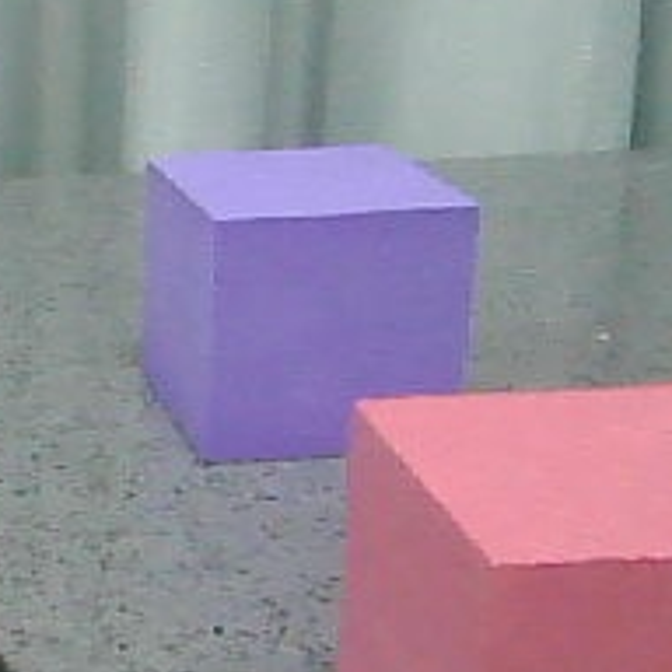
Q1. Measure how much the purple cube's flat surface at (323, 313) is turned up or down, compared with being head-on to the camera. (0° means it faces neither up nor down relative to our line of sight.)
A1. 19 deg down

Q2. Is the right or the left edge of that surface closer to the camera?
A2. left

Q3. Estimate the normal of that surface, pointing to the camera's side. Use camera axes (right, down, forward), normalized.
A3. (0.34, 0.32, -0.89)

